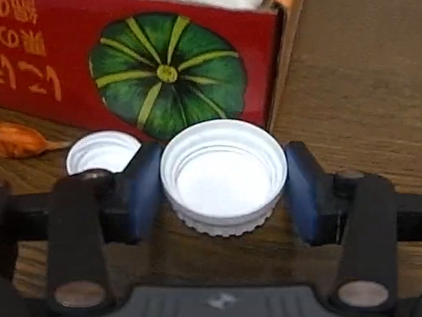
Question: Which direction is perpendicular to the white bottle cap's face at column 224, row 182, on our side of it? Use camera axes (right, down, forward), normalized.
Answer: [0.01, -0.65, -0.76]

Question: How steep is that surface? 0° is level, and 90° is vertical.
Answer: 3°

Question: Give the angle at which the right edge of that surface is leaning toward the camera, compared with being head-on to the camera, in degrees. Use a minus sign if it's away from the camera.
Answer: -2

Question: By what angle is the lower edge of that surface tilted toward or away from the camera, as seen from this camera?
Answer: 37° toward

